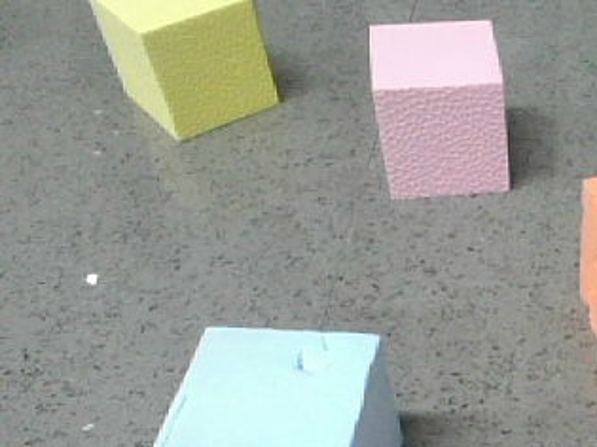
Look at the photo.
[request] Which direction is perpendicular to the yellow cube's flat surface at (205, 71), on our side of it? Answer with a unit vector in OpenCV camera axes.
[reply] x=0.47, y=0.44, z=-0.76
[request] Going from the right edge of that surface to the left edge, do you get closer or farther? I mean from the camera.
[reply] Closer
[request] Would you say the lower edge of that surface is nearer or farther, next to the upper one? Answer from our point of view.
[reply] Farther
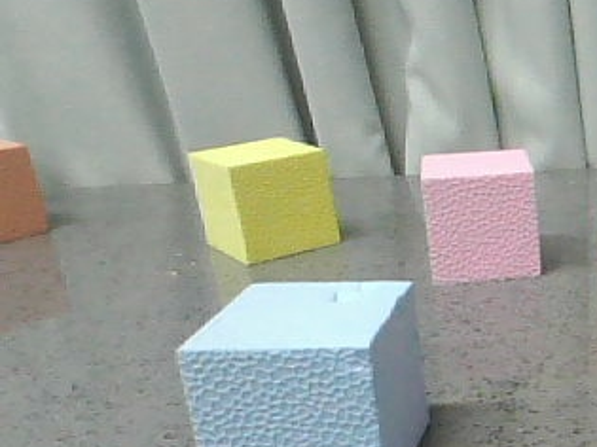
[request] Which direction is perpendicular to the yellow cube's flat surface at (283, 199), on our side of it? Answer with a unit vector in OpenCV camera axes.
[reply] x=0.40, y=0.17, z=-0.90
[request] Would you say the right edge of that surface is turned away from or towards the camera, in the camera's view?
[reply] Away from the camera
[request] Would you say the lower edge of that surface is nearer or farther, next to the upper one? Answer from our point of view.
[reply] Farther
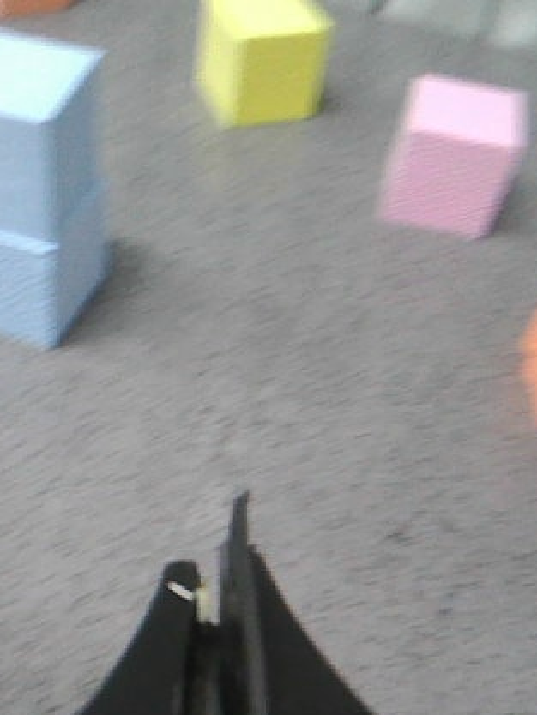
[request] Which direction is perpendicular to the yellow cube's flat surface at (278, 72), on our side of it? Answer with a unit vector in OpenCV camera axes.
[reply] x=0.38, y=0.69, z=-0.62
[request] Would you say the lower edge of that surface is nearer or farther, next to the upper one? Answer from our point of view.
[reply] Farther
